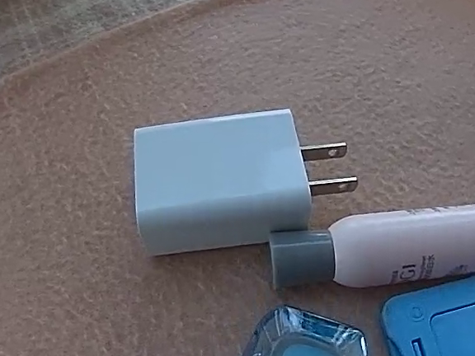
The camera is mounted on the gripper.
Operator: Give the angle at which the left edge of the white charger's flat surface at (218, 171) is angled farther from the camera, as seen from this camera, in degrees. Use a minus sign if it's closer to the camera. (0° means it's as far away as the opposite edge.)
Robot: 5
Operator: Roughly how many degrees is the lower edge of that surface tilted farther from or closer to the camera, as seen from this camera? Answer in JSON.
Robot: {"direction": "closer", "degrees": 35}
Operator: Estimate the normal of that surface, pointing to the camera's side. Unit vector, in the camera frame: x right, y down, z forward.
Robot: x=-0.04, y=-0.57, z=-0.82
